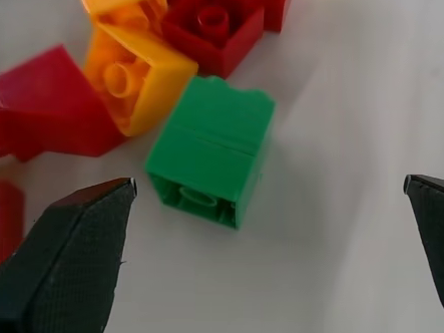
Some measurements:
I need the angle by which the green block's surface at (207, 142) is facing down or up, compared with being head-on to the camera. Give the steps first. Normal (right, down, forward): (-0.07, -0.38, -0.92)
Result: up by 26°
